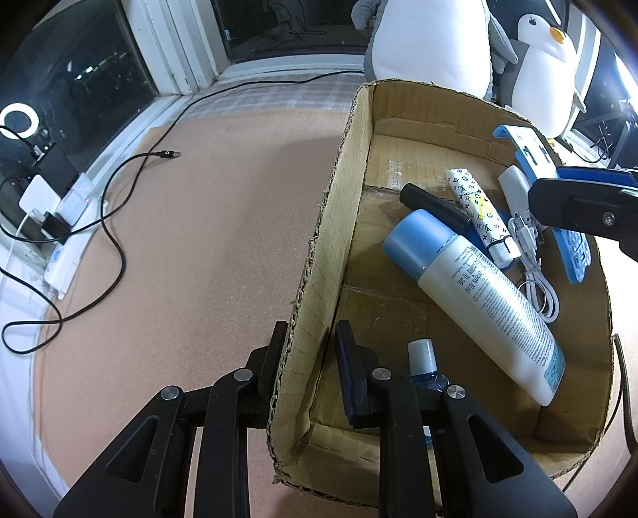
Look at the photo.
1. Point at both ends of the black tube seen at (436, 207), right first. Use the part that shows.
(469, 227) and (401, 189)
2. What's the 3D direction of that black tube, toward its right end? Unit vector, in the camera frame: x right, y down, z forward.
(0.64, 0.53, -0.56)
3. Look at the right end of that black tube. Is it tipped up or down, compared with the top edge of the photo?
Down.
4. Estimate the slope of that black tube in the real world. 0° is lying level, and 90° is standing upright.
11°.
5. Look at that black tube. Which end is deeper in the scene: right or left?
Left.
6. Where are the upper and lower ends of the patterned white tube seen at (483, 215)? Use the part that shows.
(449, 168) and (511, 265)
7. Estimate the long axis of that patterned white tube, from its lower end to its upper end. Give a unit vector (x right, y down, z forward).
(-0.18, -0.84, 0.51)
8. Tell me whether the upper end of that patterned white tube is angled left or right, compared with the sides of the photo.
Left.
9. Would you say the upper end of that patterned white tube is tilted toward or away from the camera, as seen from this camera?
Away.
